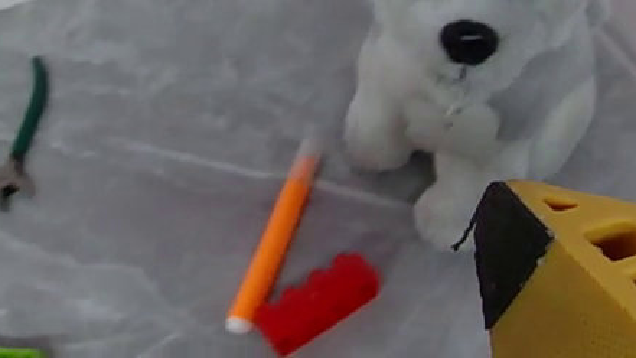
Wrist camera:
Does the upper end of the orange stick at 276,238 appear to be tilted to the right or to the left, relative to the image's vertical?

right

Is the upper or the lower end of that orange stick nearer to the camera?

lower

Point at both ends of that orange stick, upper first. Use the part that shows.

315,140 and 235,333

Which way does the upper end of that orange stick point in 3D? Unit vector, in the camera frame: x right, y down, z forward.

(0.28, -0.83, 0.49)

